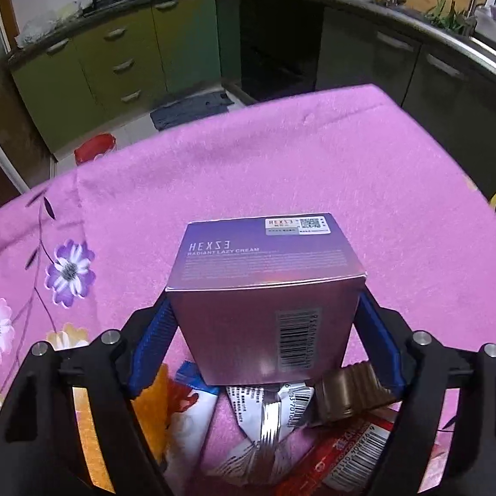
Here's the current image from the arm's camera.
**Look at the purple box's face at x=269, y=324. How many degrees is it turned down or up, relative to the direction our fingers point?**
Down by 11 degrees.

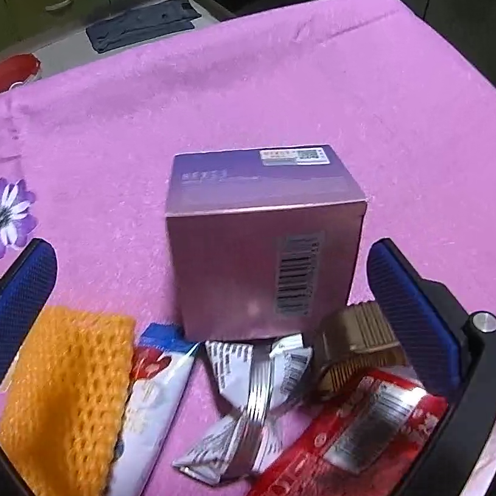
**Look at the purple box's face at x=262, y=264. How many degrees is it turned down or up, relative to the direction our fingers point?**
Down by 6 degrees.

